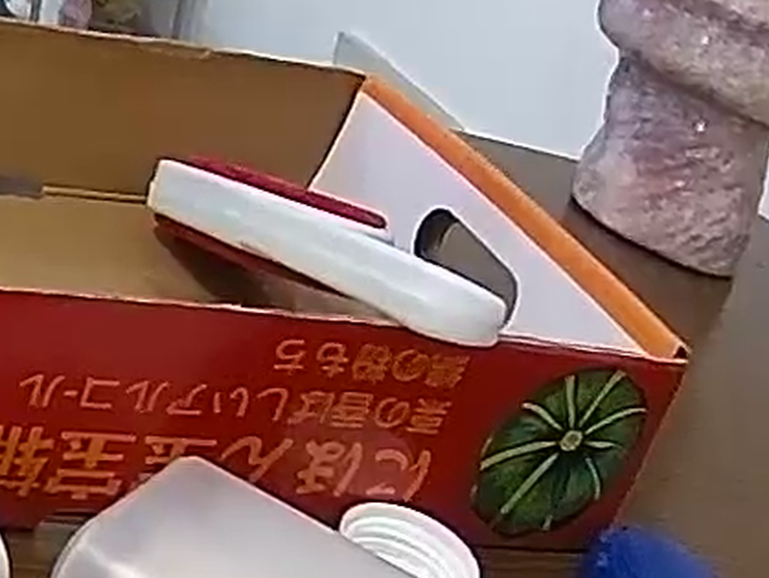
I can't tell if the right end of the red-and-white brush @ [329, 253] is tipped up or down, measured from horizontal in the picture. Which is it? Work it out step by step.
Ends: right [502, 334]; left [152, 177]
Result: Down.
